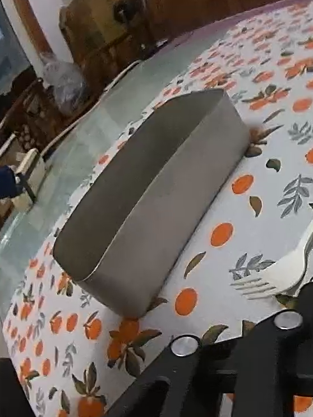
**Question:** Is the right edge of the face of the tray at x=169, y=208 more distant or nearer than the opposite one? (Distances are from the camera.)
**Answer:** More distant.

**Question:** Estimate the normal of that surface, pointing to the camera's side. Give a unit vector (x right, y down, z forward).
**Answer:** x=0.52, y=0.12, z=-0.85

